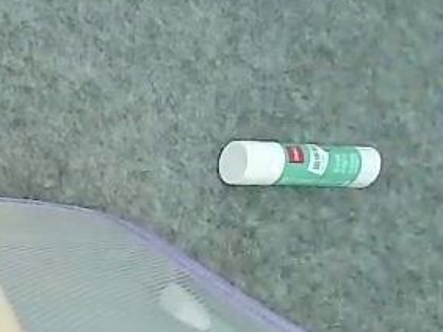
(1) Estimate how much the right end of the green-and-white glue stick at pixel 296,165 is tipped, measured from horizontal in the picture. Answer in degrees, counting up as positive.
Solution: -2
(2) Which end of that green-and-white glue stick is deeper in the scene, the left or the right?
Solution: The right end.
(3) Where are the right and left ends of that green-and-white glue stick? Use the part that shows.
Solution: 380,168 and 219,162
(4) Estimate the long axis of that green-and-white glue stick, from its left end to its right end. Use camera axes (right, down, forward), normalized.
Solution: x=0.78, y=0.07, z=0.63
